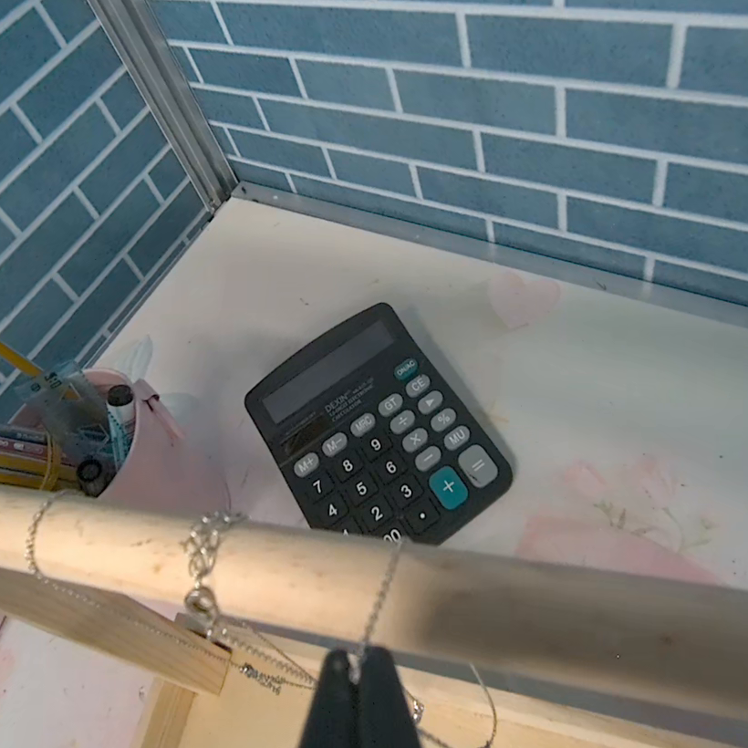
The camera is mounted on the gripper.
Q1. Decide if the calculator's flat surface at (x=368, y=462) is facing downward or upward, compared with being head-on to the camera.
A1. upward

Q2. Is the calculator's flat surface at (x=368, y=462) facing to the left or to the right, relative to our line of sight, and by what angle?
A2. 9 degrees to the left

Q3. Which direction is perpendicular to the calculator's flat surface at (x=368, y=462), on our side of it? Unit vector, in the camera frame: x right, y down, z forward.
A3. (-0.14, -0.43, -0.89)

